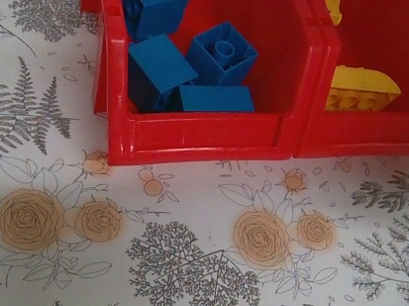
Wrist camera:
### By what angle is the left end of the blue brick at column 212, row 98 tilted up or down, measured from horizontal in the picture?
1 deg up.

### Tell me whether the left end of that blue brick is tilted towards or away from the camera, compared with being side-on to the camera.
Towards.

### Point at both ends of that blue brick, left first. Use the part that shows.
column 171, row 98 and column 255, row 99

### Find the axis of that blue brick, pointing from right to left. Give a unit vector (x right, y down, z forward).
[-0.93, 0.00, -0.37]

